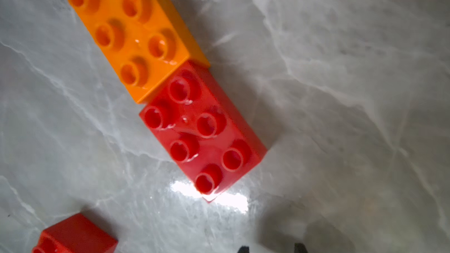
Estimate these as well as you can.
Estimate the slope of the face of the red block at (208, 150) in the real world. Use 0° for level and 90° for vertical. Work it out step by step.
Normal (right, down, forward): (-0.34, 0.07, -0.94)
Up: (-0.35, 0.10, -0.93)
Result: 2 degrees
